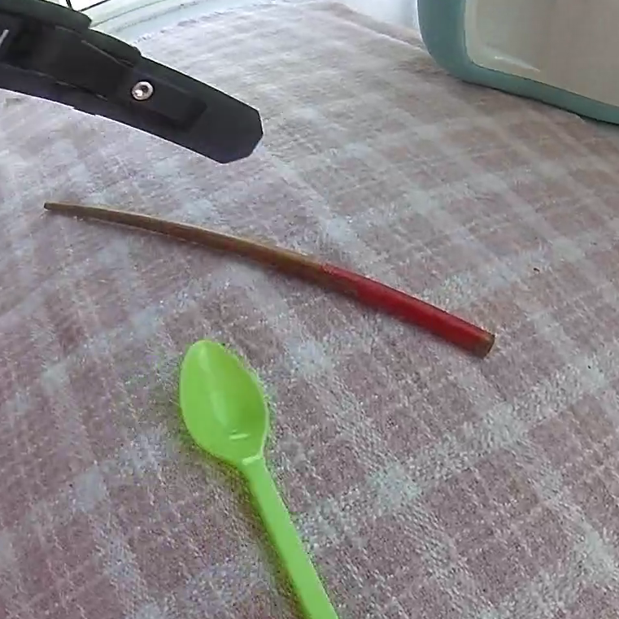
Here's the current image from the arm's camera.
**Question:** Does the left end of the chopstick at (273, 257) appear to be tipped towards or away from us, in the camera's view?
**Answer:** away

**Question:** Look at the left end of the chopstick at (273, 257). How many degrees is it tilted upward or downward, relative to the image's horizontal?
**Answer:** up by 18 degrees

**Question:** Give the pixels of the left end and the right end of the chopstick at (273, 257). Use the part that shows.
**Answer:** (44, 204) and (492, 345)

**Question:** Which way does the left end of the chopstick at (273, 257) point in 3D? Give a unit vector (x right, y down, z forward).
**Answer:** [-0.85, -0.35, 0.39]

